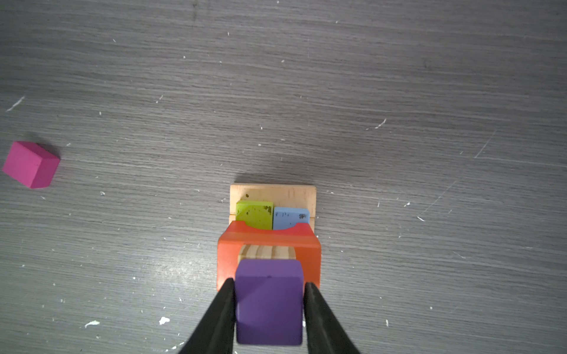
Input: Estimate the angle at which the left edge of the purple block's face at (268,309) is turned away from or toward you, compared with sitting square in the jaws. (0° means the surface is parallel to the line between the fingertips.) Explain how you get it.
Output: Normal (right, down, forward): (0.04, 0.00, -1.00)
Line between the fingertips: (1.00, 0.00, 0.06)
Result: Away by 1°.
